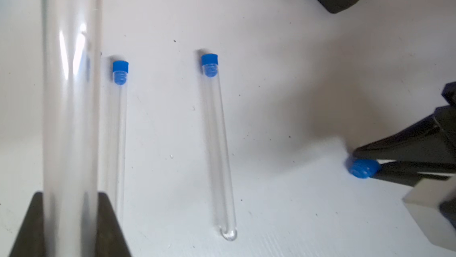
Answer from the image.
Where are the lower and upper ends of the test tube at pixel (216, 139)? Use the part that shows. (227, 240) and (207, 53)
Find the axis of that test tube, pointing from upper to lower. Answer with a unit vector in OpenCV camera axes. x=0.06, y=0.99, z=-0.15
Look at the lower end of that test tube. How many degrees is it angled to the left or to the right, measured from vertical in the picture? 6° right
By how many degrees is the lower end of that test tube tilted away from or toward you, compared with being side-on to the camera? 7° toward
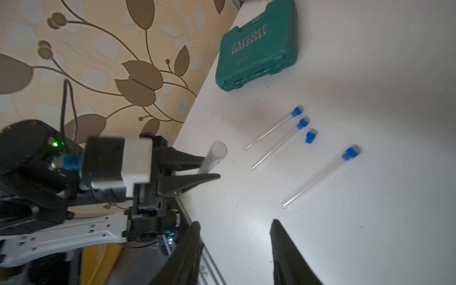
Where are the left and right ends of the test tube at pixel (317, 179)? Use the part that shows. (282, 206) and (357, 147)
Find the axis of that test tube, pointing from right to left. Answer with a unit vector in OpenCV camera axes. x=-0.66, y=0.67, z=0.33
